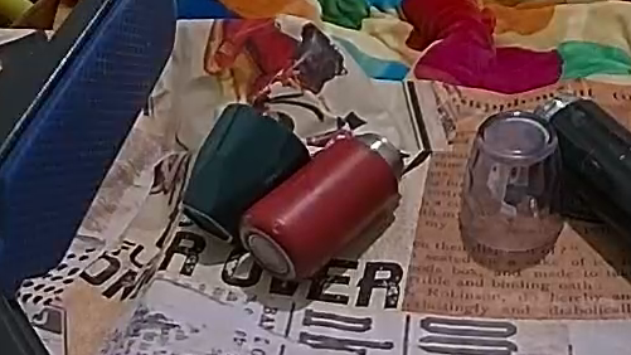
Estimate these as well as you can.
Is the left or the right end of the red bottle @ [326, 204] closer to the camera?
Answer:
The left end
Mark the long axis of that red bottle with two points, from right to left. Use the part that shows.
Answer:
[390, 141] and [261, 265]
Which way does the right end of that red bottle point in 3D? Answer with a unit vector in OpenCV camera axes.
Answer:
(0.62, -0.60, 0.51)
